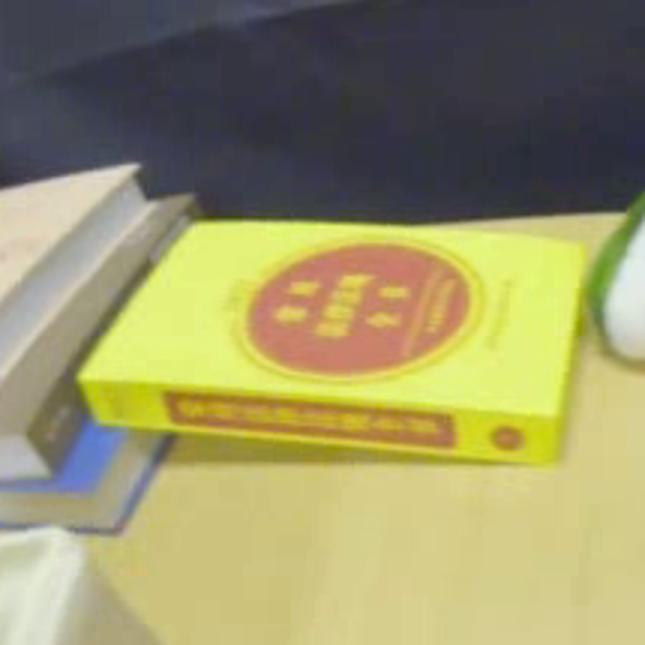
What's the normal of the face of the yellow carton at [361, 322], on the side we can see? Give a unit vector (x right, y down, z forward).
[-0.14, -0.77, -0.62]
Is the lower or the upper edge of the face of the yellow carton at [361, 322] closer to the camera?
The lower edge.
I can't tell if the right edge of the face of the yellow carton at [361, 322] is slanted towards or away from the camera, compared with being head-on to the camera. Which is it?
Towards the camera.
